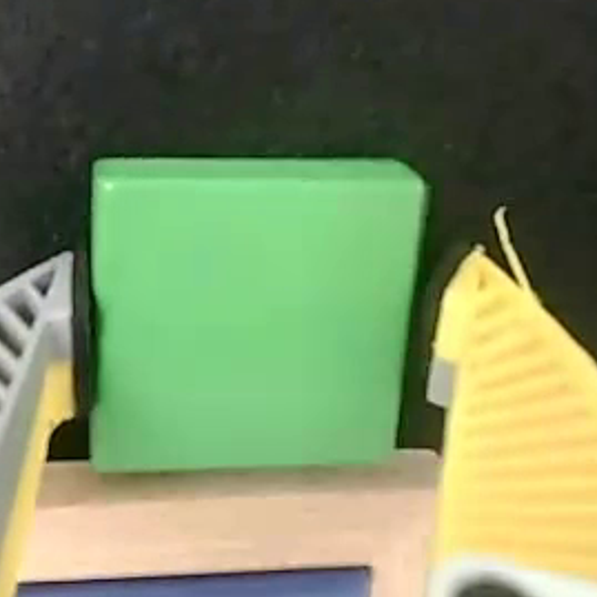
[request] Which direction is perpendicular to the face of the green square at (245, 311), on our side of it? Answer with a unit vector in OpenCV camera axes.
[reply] x=0.23, y=0.46, z=-0.86
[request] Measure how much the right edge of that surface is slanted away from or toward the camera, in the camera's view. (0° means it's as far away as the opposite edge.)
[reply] Away by 12 degrees
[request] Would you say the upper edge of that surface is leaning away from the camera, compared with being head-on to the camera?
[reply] No
